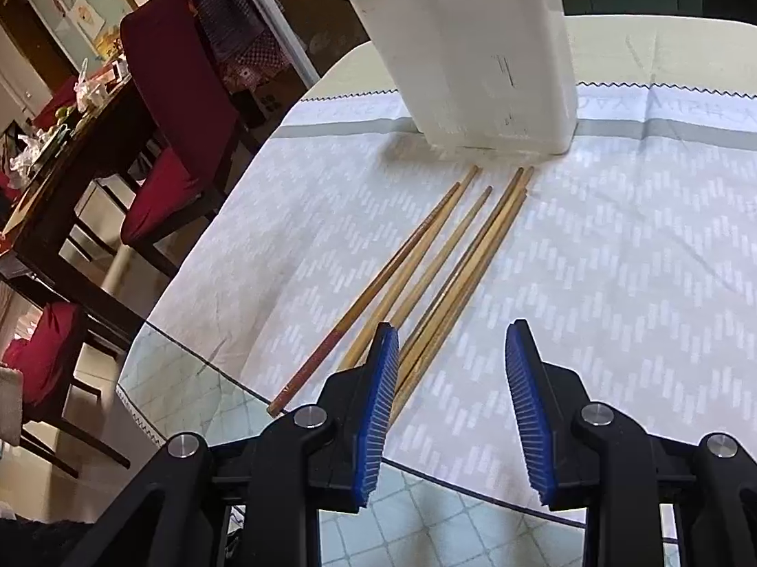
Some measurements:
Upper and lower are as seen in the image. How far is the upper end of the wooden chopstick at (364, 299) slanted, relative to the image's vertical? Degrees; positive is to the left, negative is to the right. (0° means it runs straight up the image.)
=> -39
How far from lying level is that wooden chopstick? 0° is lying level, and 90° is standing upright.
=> 0 degrees
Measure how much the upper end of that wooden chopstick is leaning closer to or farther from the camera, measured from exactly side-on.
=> farther from the camera by 6 degrees
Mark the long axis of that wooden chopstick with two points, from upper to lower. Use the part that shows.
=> (460, 183) and (270, 415)
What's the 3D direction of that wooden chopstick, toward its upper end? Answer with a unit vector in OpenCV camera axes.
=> (0.63, -0.76, 0.13)
